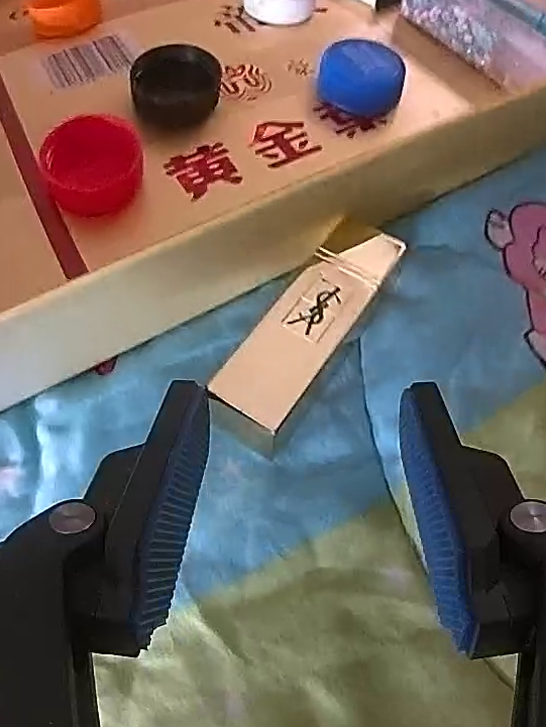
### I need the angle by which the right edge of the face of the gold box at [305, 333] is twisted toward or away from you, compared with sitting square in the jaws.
away by 4 degrees

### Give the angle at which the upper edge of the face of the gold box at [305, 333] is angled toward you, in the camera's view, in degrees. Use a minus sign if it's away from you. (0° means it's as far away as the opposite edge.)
-28

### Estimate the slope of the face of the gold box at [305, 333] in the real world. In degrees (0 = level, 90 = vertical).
4 degrees

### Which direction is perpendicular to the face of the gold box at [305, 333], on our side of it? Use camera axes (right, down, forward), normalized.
x=0.03, y=-0.43, z=-0.90

